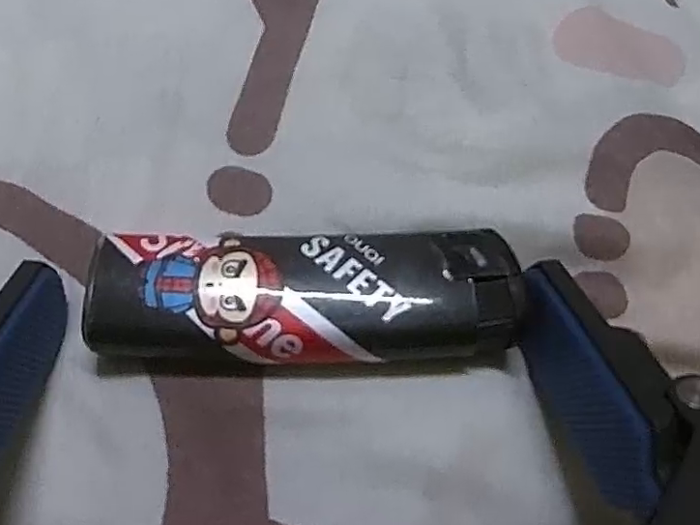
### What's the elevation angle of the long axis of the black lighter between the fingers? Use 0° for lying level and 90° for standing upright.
0 deg

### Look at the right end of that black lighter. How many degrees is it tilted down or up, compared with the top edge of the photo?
Up by 1 deg

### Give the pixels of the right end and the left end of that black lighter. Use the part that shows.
<525, 289> and <83, 296>

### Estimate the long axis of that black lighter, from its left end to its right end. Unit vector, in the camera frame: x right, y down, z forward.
[0.99, -0.02, 0.11]

